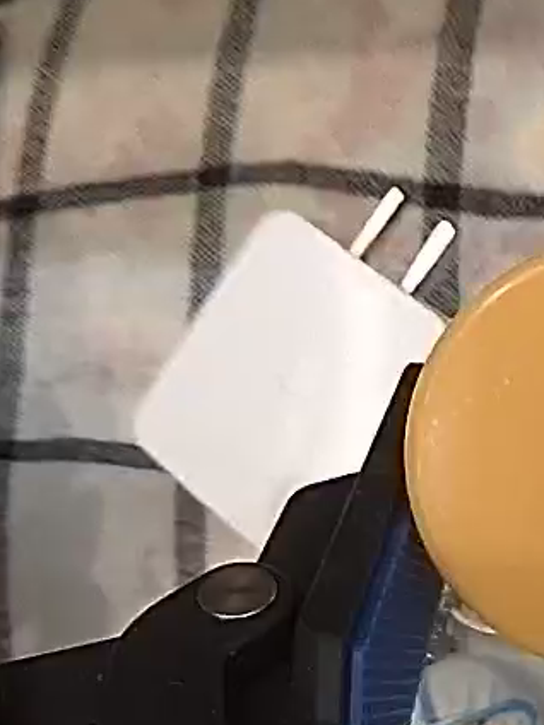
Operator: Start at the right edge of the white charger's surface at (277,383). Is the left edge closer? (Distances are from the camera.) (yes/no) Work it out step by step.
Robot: Normal (right, down, forward): [-0.43, -0.13, -0.89]
Result: no
